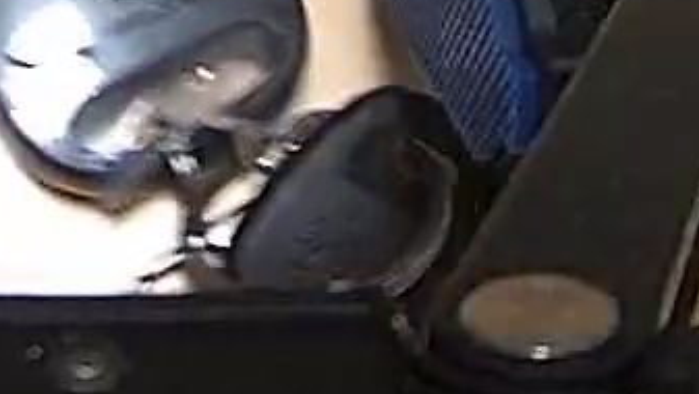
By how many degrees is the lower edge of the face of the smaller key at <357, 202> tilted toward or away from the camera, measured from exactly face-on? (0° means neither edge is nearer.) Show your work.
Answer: Normal (right, down, forward): [0.51, 0.00, -0.86]
Result: 0°.
